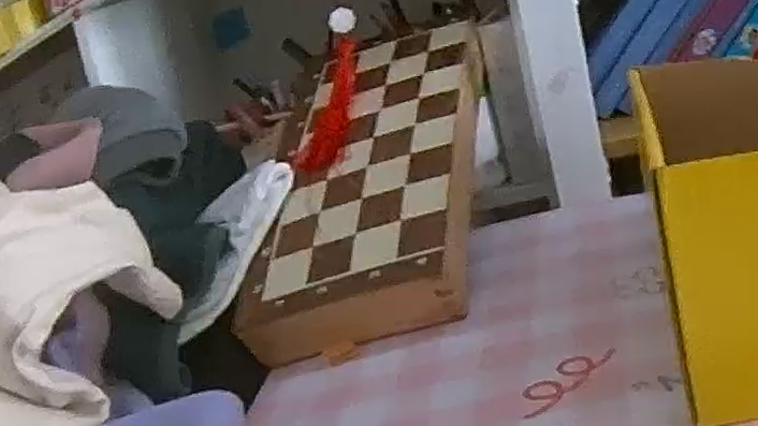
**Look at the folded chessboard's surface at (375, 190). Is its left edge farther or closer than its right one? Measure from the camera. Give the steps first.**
Normal (right, down, forward): (-0.39, -0.67, -0.63)
Result: farther

